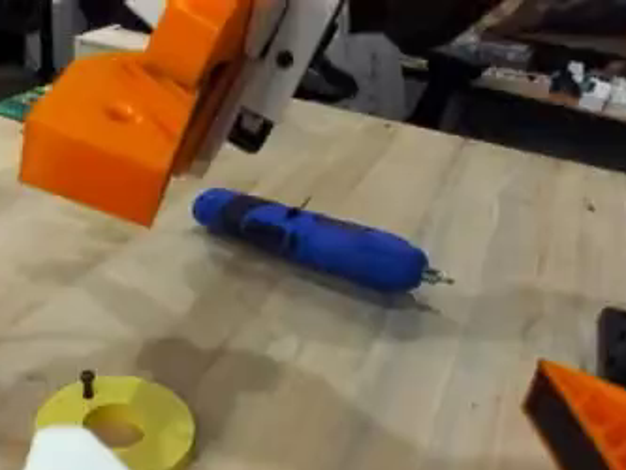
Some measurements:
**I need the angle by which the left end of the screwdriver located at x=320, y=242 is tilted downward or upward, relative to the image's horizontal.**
18 degrees up.

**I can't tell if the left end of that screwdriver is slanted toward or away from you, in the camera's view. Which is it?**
Away.

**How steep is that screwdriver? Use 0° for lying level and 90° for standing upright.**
1 degree.

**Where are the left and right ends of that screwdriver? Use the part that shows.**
x=194, y=202 and x=450, y=284

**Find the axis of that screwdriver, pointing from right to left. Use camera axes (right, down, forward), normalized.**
x=-0.91, y=-0.30, z=0.30

